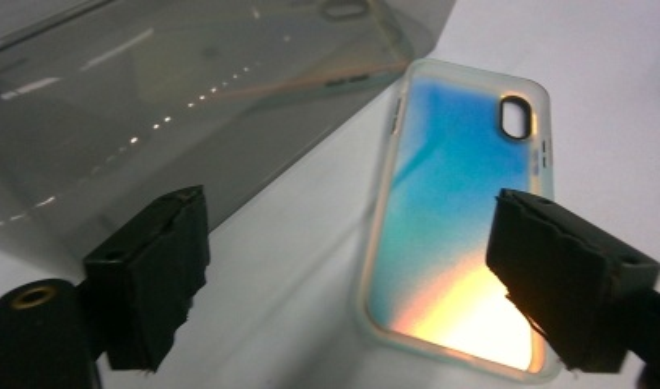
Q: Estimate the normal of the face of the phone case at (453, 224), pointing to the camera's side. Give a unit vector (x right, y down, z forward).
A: (0.10, -0.48, -0.87)
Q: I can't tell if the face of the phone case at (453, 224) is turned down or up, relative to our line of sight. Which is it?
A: up
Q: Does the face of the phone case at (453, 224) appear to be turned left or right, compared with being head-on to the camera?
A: right
